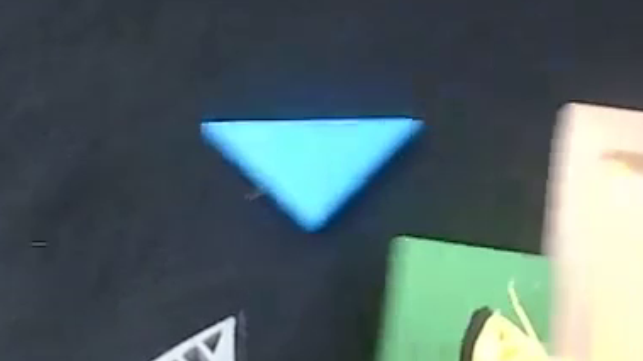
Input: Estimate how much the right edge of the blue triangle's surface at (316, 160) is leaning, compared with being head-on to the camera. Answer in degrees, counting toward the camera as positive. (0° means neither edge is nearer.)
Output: 0
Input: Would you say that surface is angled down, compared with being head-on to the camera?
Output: No
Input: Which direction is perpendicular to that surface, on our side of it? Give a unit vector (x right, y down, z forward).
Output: (0.01, -0.27, -0.96)
